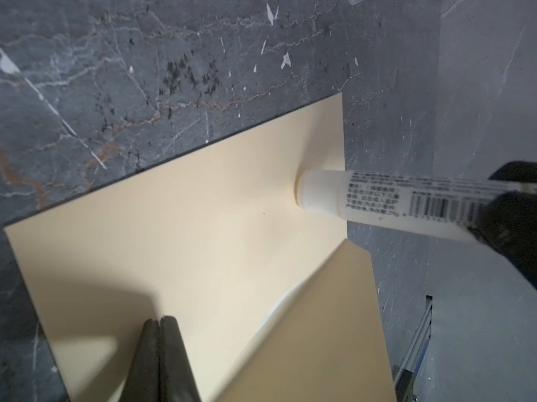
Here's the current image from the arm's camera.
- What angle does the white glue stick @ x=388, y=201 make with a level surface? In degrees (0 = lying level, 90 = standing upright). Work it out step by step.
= Ends: left x=296, y=188; right x=530, y=222
Axis, right to left (right, down, forward): (-0.89, -0.17, 0.42)
Up: (0.86, 0.09, -0.50)
Result: 83 deg
